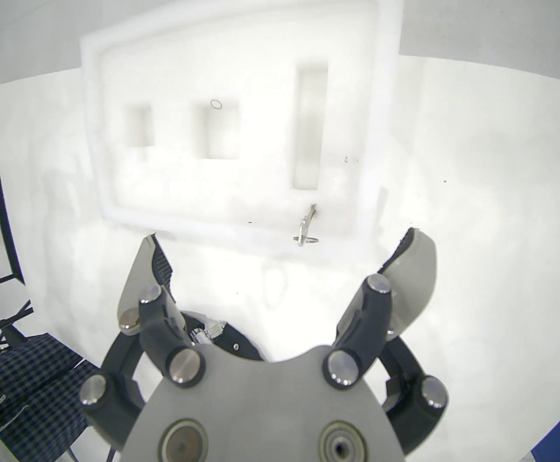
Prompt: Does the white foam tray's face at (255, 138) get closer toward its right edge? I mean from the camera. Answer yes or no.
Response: yes

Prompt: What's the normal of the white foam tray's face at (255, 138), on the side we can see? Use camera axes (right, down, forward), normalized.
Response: [-0.25, 0.26, -0.93]

